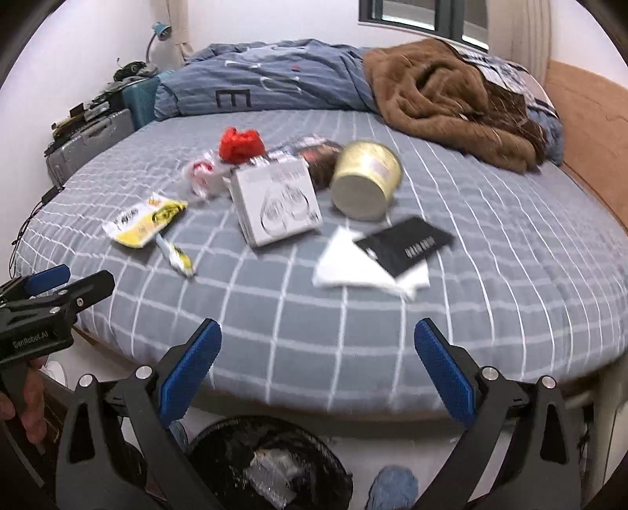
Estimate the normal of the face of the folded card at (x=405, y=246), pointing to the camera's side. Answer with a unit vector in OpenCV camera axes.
x=0.08, y=-0.74, z=-0.67
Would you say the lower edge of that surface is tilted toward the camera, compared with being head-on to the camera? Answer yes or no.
Yes.
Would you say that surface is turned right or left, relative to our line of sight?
Right.
